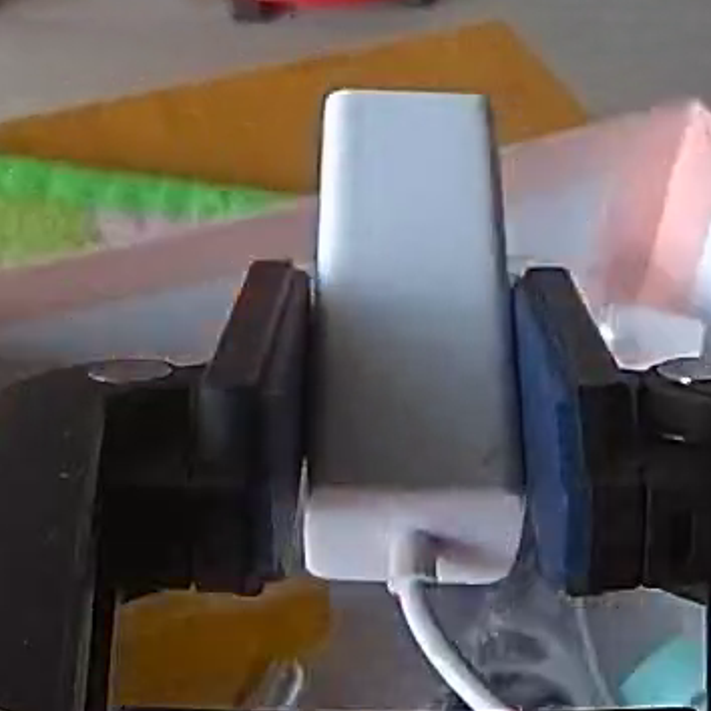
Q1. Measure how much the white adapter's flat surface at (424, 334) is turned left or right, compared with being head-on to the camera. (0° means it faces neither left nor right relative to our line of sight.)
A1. 0°

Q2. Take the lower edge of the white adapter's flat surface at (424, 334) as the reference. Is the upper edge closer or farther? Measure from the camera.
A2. Farther

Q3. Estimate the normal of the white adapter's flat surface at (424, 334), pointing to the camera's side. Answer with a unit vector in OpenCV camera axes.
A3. (-0.03, -0.61, -0.79)

